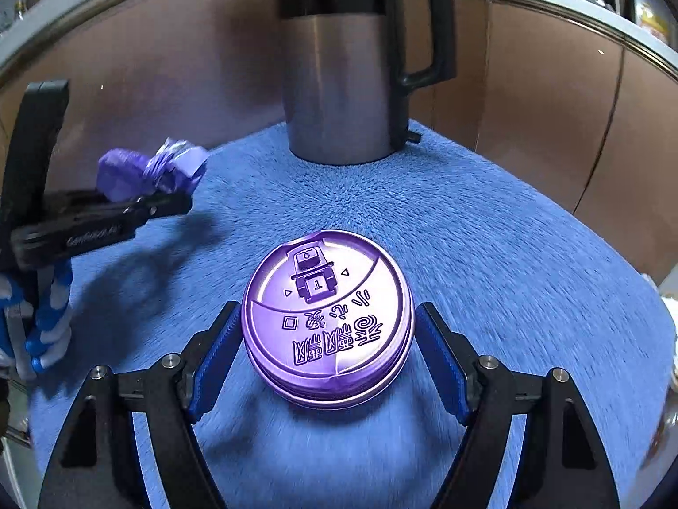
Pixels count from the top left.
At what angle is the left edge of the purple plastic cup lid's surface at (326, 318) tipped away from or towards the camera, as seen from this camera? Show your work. Normal (right, down, forward): [-0.09, -0.58, -0.81]
Result: 8 degrees away
